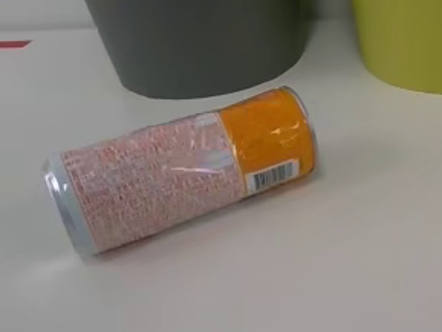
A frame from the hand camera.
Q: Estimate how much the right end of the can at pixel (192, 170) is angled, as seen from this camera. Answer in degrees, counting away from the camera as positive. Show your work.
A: Ends: right (311, 125); left (62, 220)
Axis, left to right (right, down, forward): [0.91, -0.36, 0.19]
Result: 9
